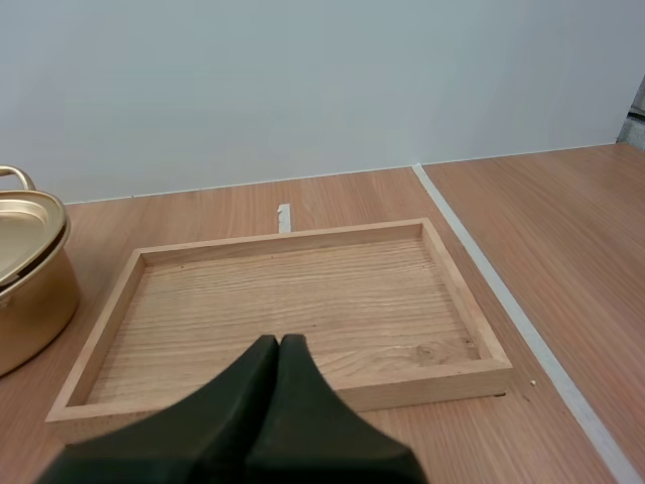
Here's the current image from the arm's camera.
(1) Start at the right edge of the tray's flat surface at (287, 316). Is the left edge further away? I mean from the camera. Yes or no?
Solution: yes
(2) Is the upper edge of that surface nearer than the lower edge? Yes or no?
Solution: no
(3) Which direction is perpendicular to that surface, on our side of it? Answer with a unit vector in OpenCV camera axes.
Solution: [-0.08, -0.81, -0.59]
